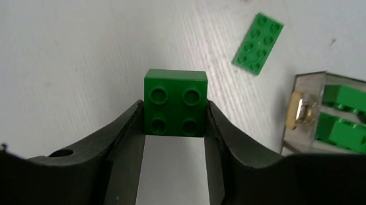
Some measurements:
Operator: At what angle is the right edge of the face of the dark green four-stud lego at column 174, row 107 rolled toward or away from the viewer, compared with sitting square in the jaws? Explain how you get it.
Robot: Normal (right, down, forward): x=-0.05, y=0.30, z=-0.95
Line between the fingertips: x=1.00, y=0.01, z=-0.01
Result: Toward by 2 degrees
